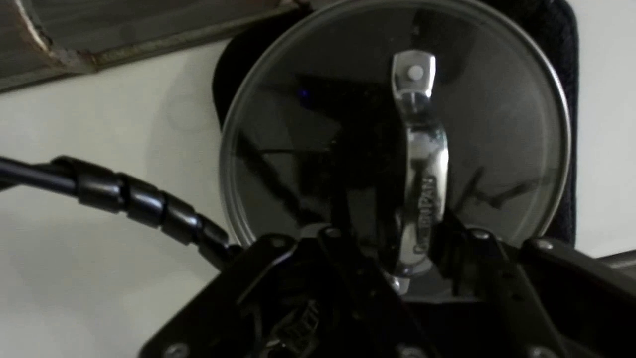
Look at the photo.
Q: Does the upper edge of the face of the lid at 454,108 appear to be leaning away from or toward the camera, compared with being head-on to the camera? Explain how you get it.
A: Normal (right, down, forward): (-0.02, 0.32, -0.95)
Result: Toward the camera
